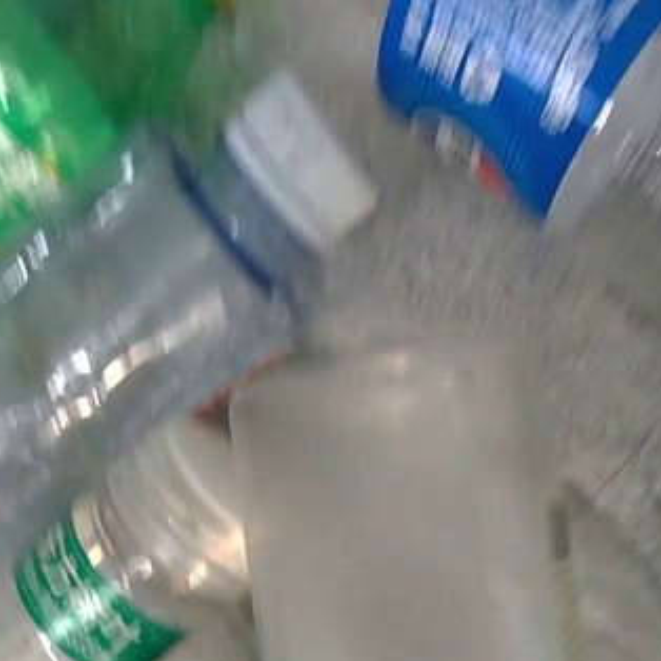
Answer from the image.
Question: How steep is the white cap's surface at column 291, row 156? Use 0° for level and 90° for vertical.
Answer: 7°.

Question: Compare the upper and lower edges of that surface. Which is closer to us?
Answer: The lower edge.

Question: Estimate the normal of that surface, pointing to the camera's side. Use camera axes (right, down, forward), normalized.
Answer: [-0.25, -0.23, -0.94]

